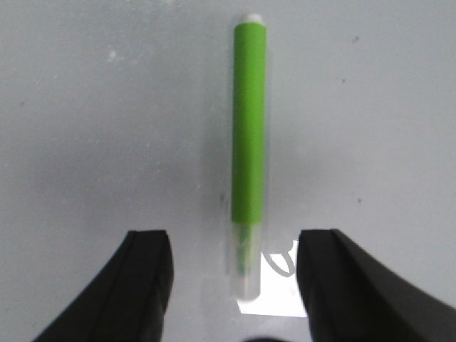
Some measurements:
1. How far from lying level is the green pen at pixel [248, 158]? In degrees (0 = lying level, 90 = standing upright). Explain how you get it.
Ends: lower [245, 299]; upper [251, 14]
Axis, upper to lower (right, down, forward): (-0.02, 1.00, 0.09)
Up: (0.03, 0.03, -1.00)
Result: 4°
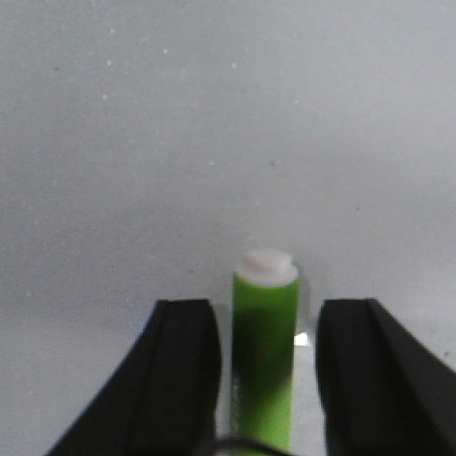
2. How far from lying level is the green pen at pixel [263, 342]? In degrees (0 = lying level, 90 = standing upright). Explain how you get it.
Ends: upper [265, 249]; lower [261, 448]
Axis, lower to upper (right, down, forward): (0.00, -0.94, -0.33)
Up: (-0.01, 0.24, -0.97)
Result: 5°
